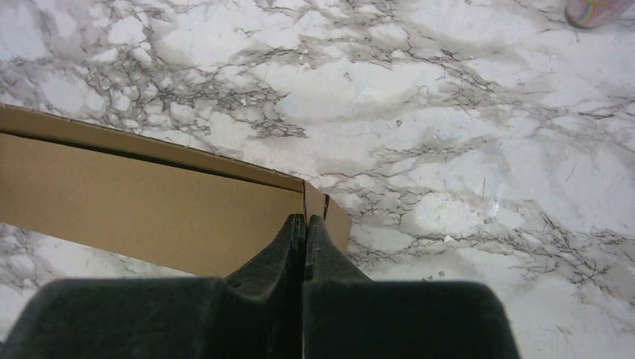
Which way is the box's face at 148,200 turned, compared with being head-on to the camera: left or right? Left.
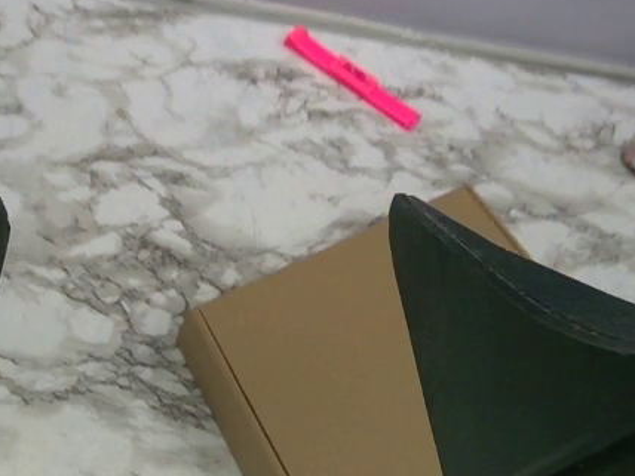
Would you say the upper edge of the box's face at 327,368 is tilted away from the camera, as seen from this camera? Yes.
